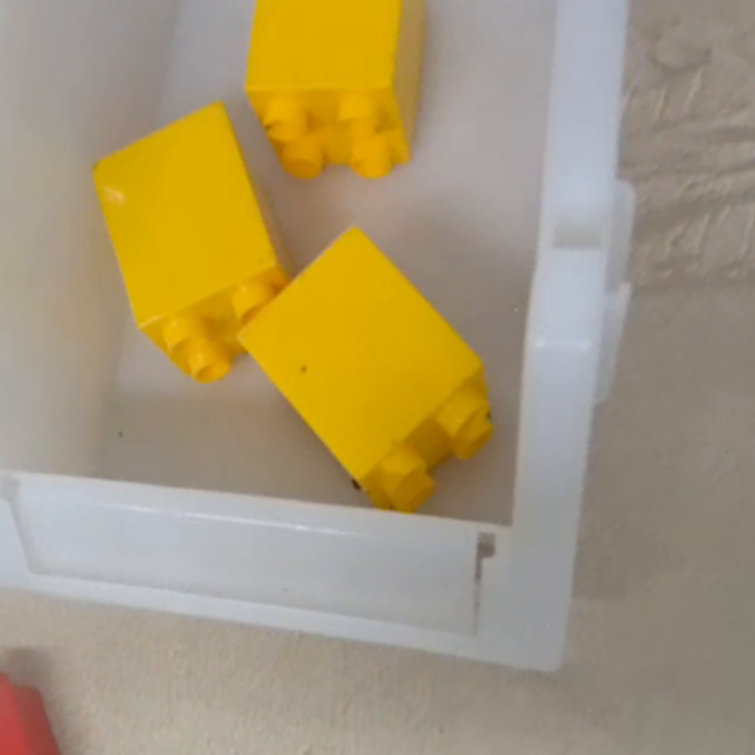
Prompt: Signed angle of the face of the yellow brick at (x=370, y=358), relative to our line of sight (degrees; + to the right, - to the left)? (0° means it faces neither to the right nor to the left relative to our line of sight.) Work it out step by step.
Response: Normal (right, down, forward): (-0.15, -0.29, -0.94)
Result: -10

